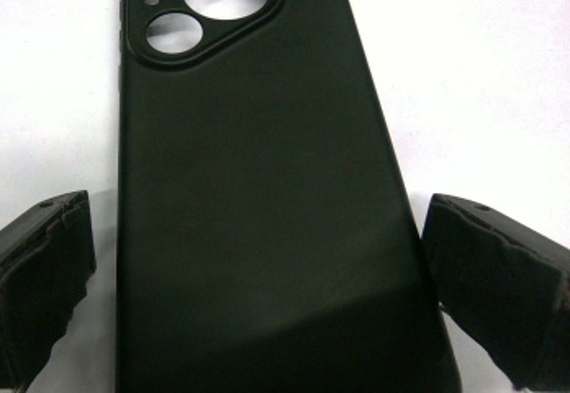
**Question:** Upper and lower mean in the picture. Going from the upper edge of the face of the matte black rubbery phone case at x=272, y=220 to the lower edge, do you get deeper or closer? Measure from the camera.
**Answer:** closer

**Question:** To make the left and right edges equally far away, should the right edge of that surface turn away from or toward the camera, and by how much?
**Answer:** turn it 7 deg toward the camera

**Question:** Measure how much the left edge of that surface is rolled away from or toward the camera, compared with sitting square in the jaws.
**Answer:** 1 deg away

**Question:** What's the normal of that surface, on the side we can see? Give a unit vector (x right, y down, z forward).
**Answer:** [0.15, -0.30, -0.94]

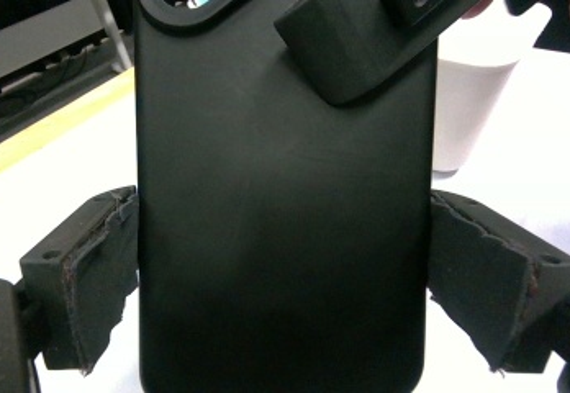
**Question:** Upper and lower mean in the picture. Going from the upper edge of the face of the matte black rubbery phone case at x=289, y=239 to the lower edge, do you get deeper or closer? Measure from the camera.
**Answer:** deeper

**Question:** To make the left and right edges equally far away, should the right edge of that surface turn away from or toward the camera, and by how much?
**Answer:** turn it 5 deg toward the camera

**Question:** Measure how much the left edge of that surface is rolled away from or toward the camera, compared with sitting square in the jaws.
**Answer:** 2 deg away

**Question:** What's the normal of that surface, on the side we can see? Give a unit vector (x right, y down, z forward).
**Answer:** [0.08, 0.12, -0.99]

